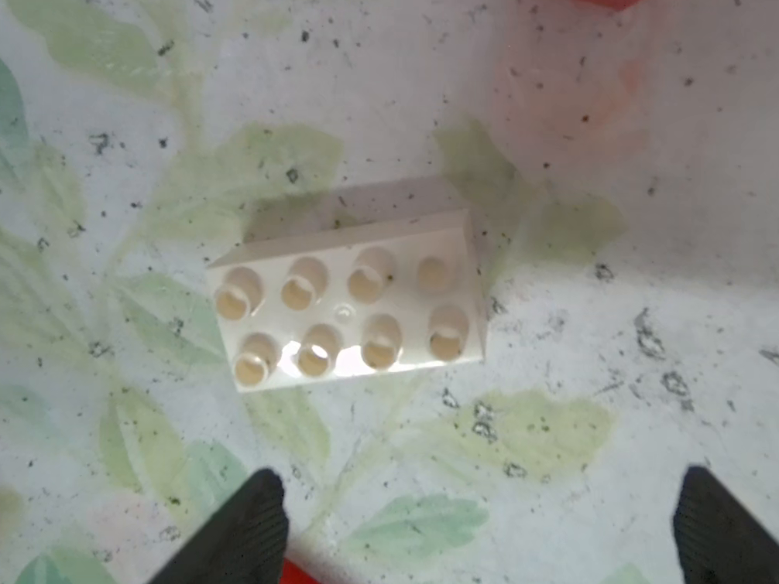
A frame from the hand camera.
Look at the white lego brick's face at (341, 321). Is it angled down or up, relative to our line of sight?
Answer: Down.
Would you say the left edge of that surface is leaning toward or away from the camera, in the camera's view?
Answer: Away.
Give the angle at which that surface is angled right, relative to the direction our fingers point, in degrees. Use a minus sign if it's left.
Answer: -3
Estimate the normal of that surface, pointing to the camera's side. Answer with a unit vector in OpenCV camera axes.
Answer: (-0.22, 0.35, -0.91)
